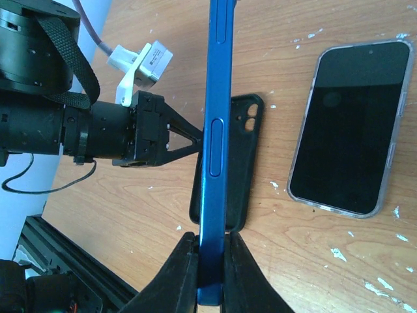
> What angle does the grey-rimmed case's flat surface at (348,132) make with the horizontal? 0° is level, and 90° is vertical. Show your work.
Normal (right, down, forward): [-0.62, -0.24, -0.75]
Up: [-0.60, -0.25, -0.76]
Result: 1 degree.
